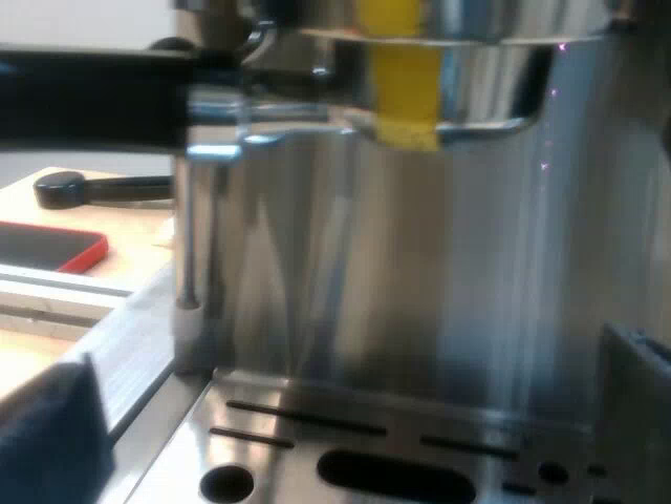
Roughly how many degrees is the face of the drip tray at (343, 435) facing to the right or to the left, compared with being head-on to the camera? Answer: 2 degrees to the right
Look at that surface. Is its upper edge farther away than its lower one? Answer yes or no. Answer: Yes
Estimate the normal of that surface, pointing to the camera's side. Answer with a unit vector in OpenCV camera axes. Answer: x=0.02, y=-0.91, z=-0.42
